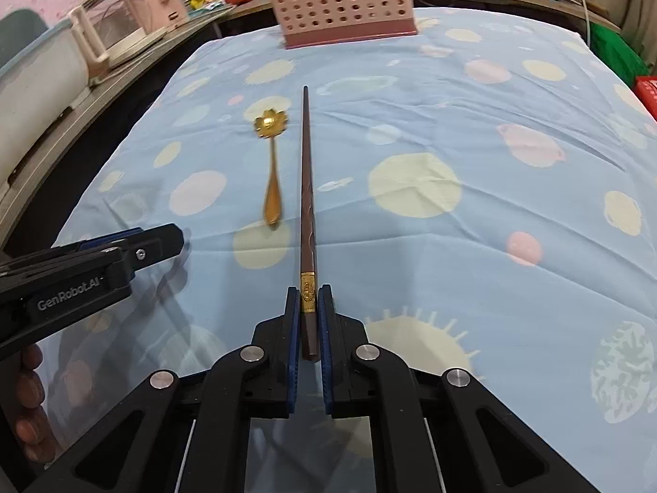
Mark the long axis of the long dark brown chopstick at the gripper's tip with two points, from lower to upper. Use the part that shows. column 310, row 360 and column 305, row 86
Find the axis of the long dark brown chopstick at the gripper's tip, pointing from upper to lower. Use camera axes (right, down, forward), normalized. (0.06, 0.81, -0.58)
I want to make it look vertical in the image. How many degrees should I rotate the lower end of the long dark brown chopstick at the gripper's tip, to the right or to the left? turn it to the left by 1°
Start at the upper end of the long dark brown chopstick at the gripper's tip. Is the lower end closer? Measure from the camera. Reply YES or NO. YES
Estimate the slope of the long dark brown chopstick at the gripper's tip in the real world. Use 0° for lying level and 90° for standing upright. 3°
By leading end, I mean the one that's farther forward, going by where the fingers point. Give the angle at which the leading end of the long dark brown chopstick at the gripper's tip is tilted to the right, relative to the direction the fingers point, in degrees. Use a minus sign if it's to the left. -2
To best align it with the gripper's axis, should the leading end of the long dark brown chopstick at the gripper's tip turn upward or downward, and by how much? turn it downward by 35°
